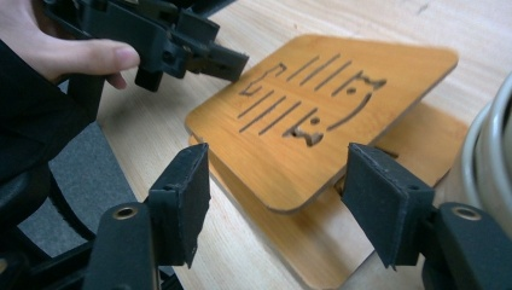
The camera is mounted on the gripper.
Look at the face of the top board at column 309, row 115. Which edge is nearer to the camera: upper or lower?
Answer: lower
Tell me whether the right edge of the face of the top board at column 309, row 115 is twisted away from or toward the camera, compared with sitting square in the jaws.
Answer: toward
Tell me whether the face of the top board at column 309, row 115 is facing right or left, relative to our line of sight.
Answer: left
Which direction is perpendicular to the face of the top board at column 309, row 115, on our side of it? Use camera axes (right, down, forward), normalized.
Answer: (-0.37, -0.67, -0.64)
